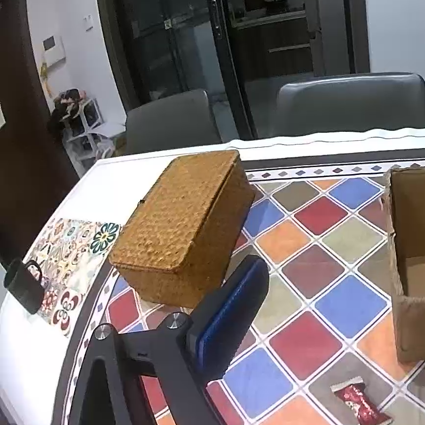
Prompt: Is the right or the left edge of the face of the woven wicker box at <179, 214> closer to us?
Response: the right edge

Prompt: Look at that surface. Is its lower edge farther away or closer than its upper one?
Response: closer

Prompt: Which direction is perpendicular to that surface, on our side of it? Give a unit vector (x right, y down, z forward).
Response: (-0.39, -0.72, -0.57)

